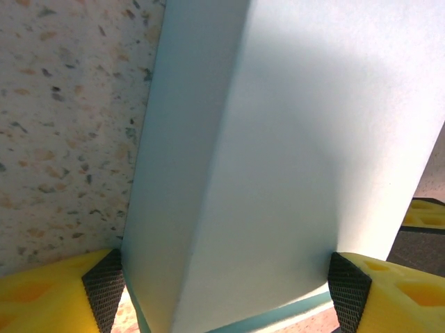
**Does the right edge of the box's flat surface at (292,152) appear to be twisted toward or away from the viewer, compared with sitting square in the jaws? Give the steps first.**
Normal (right, down, forward): [0.48, 0.32, -0.82]
Line between the fingertips: [1.00, 0.00, -0.02]
Result: Away.

